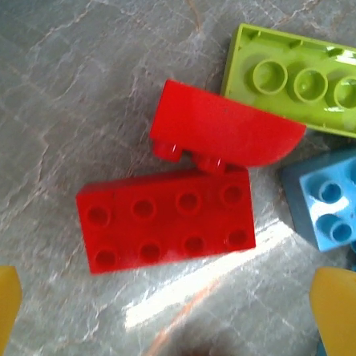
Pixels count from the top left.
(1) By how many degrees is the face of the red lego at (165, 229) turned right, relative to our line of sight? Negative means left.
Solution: 3
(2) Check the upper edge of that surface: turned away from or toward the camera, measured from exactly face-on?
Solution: toward the camera
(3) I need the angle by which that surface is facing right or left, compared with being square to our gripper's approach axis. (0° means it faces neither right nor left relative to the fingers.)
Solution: 3° right
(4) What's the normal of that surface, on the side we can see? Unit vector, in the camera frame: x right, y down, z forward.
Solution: [0.08, 0.22, -0.97]
